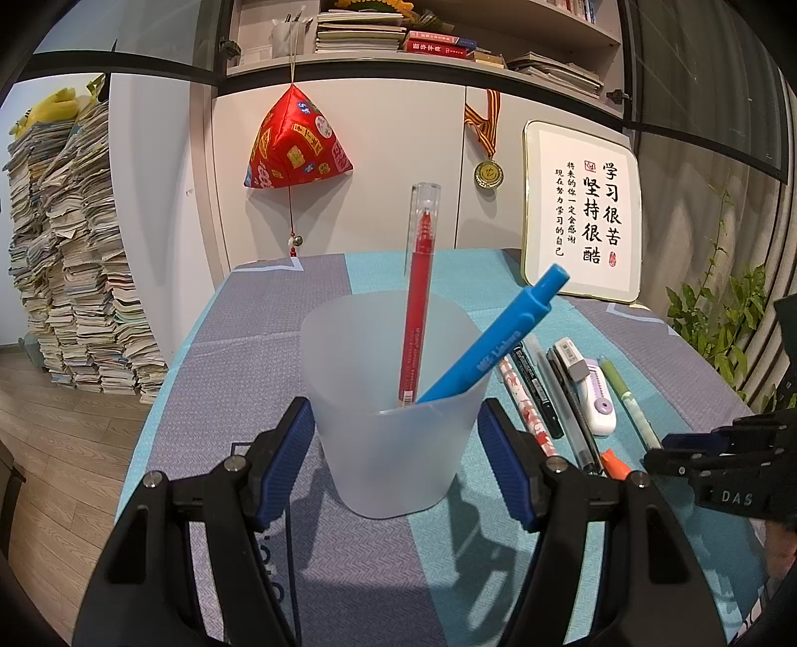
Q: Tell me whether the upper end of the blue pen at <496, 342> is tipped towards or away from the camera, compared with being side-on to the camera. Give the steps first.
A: Ends: upper <564, 269>; lower <425, 411>
Axis, lower to upper (right, down, forward): (0.45, -0.66, -0.59)
Result: towards
